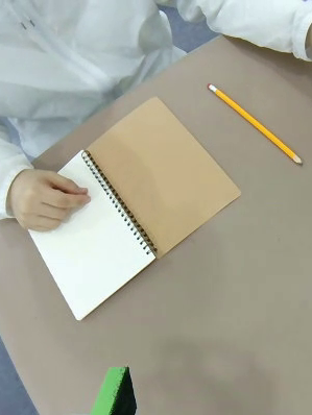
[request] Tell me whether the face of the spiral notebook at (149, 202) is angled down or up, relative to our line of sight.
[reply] Up
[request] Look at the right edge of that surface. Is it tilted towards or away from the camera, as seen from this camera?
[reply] Towards the camera
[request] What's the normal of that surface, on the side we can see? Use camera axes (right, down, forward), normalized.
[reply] [-0.28, -0.28, -0.92]
